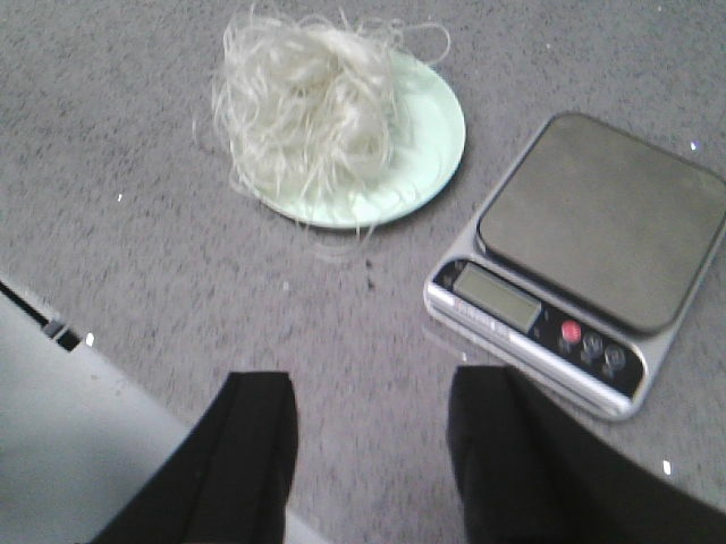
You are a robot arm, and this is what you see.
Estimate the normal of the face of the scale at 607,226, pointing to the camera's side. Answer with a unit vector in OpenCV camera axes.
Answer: (-0.02, -0.44, -0.90)
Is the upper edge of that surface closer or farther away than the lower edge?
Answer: farther away
